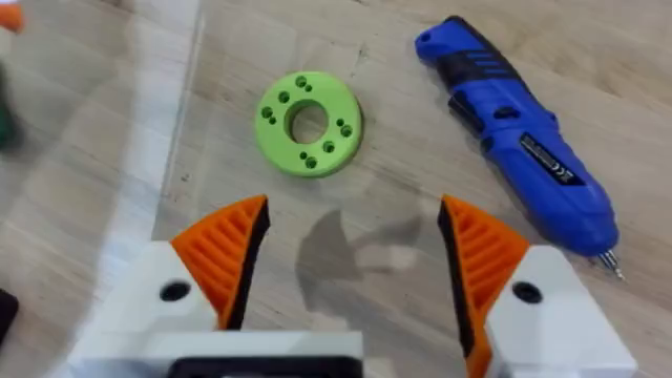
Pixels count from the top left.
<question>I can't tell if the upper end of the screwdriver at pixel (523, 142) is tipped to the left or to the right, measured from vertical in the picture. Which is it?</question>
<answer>to the left</answer>
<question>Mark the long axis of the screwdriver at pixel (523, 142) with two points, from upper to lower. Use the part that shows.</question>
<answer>(438, 19) and (618, 281)</answer>
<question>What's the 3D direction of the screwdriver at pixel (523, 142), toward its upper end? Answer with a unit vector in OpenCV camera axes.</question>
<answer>x=-0.46, y=-0.86, z=0.23</answer>
